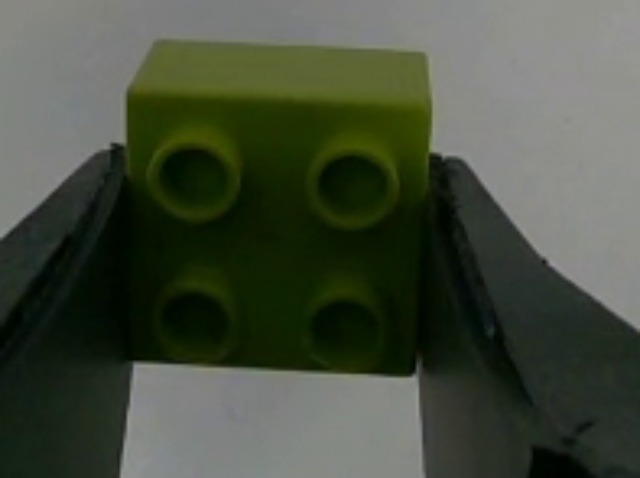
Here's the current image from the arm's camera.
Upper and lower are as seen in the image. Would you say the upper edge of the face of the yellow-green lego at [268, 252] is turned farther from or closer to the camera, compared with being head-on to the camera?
closer
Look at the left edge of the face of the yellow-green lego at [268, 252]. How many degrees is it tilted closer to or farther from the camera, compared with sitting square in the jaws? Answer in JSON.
{"direction": "farther", "degrees": 1}
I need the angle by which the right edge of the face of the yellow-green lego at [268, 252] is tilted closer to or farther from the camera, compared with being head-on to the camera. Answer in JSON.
{"direction": "closer", "degrees": 5}
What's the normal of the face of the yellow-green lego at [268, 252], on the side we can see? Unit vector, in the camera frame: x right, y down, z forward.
(-0.04, 0.40, -0.92)
